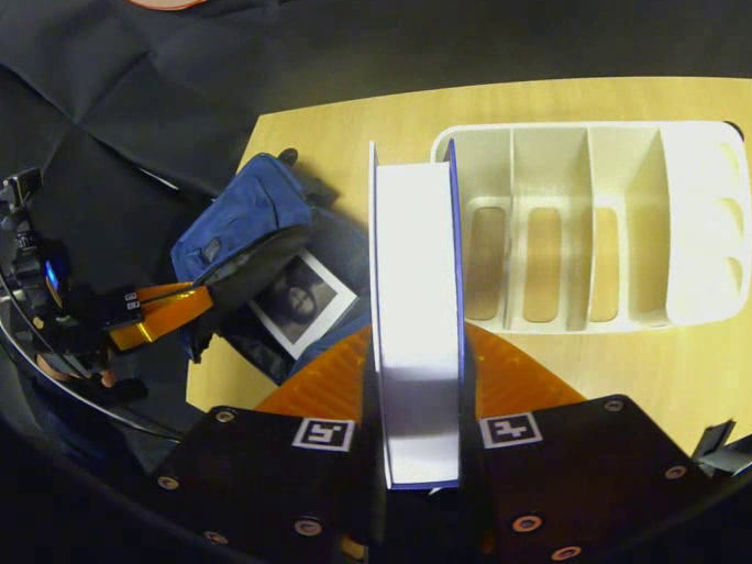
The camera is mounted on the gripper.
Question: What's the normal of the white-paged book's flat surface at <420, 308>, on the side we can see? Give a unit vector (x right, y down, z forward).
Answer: [-0.17, 0.04, -0.98]

